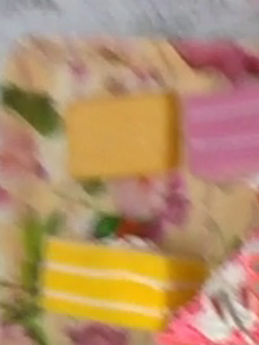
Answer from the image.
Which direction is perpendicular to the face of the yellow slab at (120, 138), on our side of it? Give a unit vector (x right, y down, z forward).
(-0.62, -0.15, -0.77)

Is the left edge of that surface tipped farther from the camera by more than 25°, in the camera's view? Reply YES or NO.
YES

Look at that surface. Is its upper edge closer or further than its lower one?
Further.

